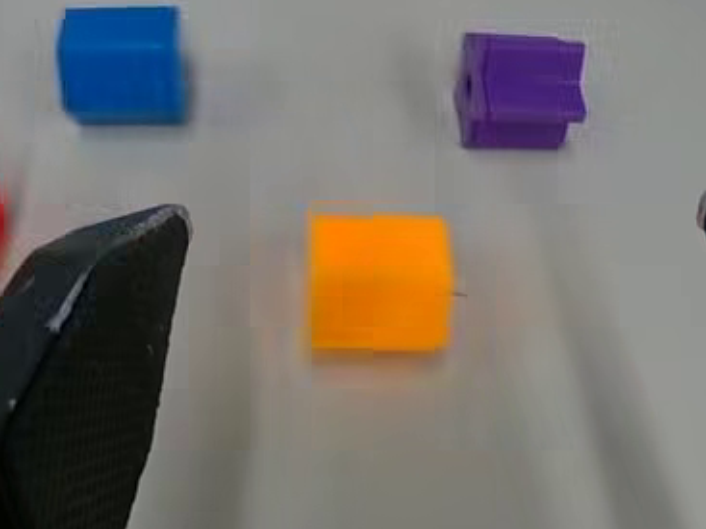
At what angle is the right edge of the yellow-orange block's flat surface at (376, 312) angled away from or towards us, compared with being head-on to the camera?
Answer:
4 deg away from us
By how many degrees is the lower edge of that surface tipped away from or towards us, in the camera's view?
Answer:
46 deg away from us
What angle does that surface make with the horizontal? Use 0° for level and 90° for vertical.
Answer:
80 deg
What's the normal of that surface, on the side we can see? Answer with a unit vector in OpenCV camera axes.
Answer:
[0.03, 0.68, -0.74]
